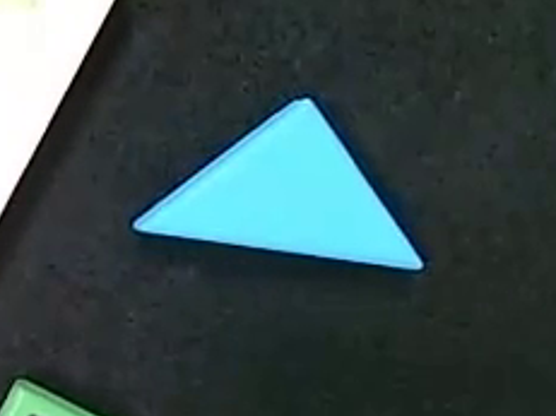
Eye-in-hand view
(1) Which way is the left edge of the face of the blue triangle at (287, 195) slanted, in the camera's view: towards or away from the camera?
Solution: Towards.
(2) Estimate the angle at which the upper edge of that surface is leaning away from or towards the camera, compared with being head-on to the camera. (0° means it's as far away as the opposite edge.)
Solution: 3 degrees towards.
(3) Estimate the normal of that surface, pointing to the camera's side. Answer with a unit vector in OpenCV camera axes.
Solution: [0.24, 0.06, -0.97]
